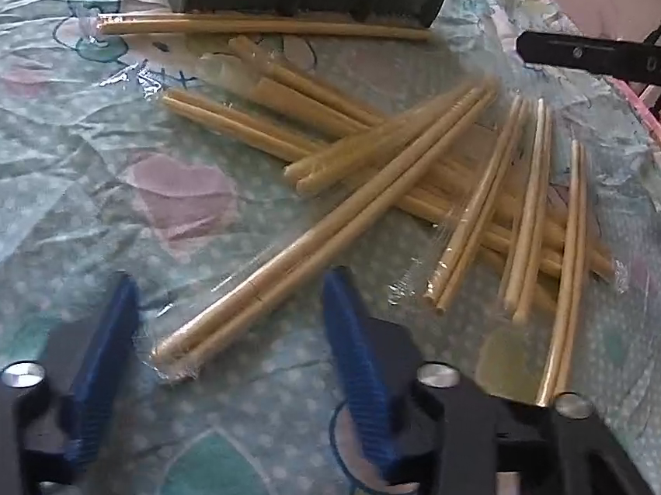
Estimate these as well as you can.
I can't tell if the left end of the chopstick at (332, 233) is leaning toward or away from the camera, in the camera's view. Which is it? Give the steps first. Ends: left (158, 368); right (495, 84)
Axis, right to left (right, down, forward): [-0.61, 0.52, -0.60]
Result: toward the camera
